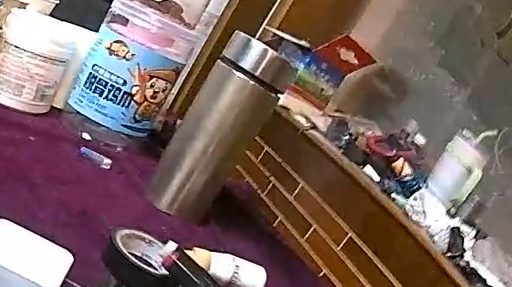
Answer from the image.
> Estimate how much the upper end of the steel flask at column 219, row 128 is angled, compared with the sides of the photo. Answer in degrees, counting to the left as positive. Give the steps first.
Ends: upper column 268, row 44; lower column 169, row 214
Result: -30
